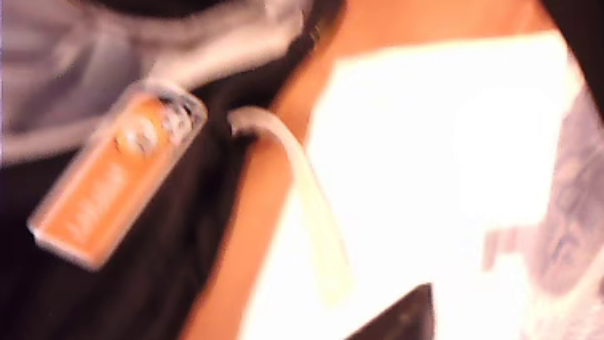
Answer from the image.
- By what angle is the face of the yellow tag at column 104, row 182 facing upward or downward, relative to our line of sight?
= 7° upward.
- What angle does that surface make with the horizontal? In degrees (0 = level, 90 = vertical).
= 49°.
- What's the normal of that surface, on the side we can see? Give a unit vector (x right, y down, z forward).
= (0.10, -0.13, -0.99)
